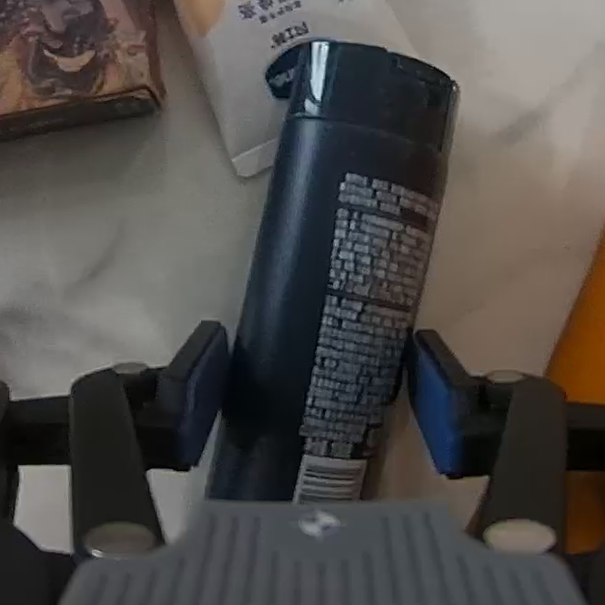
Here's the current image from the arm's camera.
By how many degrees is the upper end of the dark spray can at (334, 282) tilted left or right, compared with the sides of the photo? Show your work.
Ends: upper (380, 47); lower (285, 514)
Result: 12° right.
